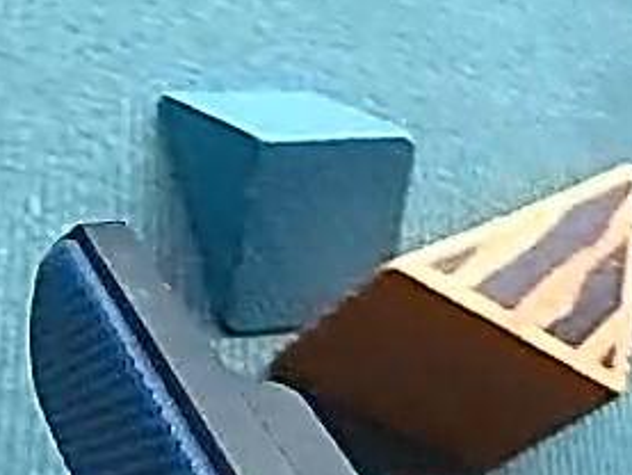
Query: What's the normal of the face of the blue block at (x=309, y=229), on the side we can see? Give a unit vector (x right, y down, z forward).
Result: (0.58, 0.30, -0.76)
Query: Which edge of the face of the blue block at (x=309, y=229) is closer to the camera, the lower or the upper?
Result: Upper.
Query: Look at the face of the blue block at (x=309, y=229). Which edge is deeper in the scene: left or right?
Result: Right.
